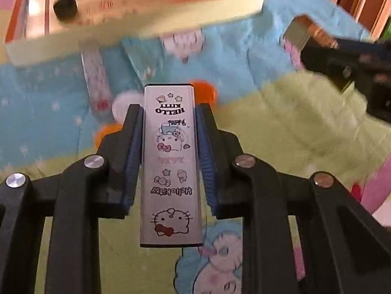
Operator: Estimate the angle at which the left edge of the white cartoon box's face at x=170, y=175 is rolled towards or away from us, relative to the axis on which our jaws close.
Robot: away by 1 deg
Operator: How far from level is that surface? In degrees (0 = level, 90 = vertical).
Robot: 8 deg
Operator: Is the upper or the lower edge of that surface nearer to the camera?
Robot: lower
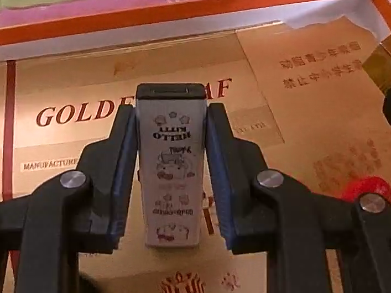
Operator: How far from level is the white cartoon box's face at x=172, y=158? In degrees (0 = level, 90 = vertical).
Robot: 52 deg
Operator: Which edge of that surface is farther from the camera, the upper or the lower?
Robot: lower
